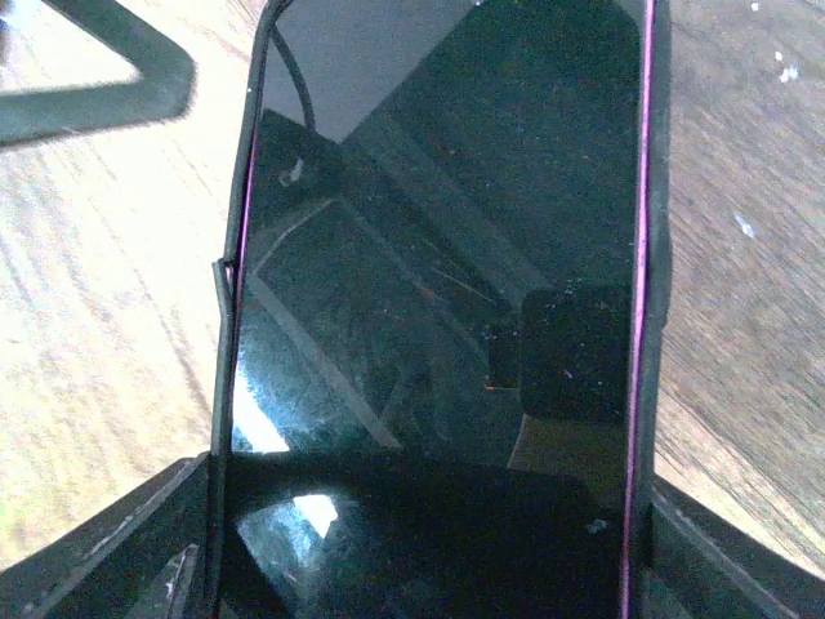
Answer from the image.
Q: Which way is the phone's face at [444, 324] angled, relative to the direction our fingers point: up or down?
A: Up.
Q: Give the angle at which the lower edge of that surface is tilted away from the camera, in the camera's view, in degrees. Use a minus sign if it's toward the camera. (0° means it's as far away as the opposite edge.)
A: -3
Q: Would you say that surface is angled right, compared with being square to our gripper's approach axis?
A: No.
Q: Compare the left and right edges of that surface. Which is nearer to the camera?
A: The right edge.
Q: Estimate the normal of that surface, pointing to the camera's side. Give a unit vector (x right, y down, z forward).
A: (-0.24, -0.09, -0.97)
